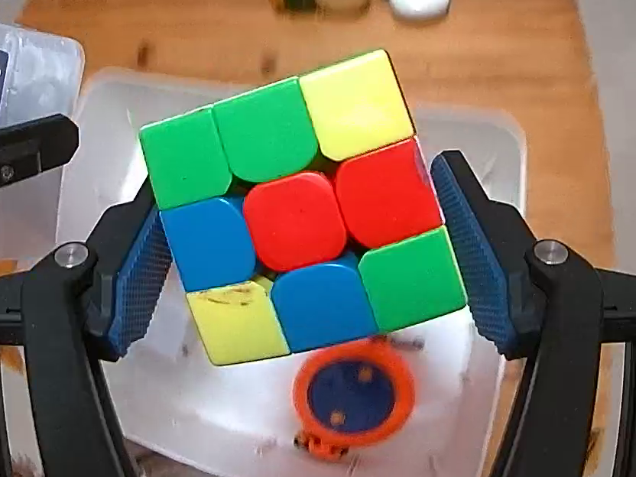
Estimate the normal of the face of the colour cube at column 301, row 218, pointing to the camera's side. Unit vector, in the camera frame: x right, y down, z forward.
(-0.09, 0.17, -0.98)
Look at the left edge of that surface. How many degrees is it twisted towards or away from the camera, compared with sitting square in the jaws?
away from the camera by 6°
